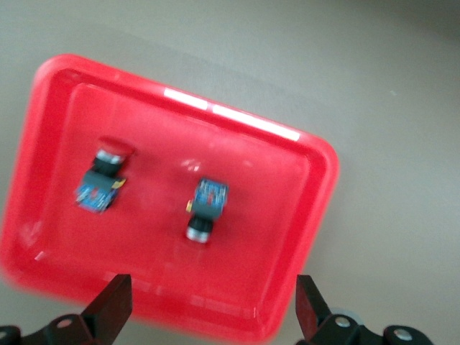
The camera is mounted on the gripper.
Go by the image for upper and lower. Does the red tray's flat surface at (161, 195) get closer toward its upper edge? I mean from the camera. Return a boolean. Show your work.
Normal (right, down, forward): x=0.04, y=0.15, z=-0.99
Result: True
